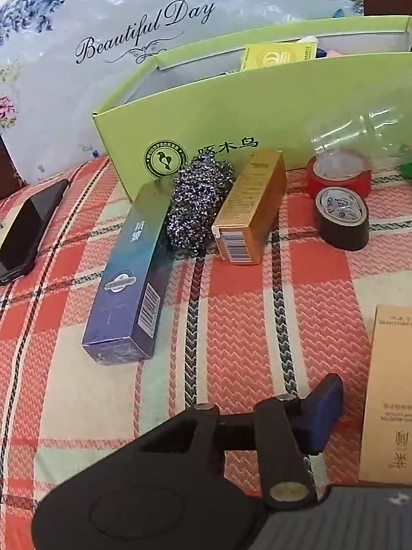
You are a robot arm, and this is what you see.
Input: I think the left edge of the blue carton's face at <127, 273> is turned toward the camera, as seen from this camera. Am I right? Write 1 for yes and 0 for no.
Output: 0
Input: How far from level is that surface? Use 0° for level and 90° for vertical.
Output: 2 degrees
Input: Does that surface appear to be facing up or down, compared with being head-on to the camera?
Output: up
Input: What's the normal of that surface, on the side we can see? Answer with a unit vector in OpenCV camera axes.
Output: (-0.37, -0.65, -0.66)
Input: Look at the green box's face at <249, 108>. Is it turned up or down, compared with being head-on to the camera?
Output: down
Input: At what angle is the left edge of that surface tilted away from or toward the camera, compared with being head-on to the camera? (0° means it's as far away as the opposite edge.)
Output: away by 4 degrees
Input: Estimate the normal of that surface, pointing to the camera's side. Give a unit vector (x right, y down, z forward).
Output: (-0.08, 0.77, -0.63)
